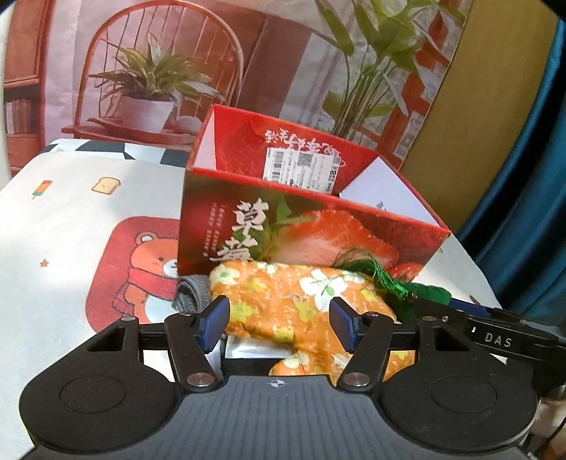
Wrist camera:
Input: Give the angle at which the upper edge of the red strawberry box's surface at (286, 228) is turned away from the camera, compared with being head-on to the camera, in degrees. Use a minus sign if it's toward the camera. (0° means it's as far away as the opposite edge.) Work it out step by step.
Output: Normal (right, down, forward): (0.13, 0.63, -0.77)
Result: -39
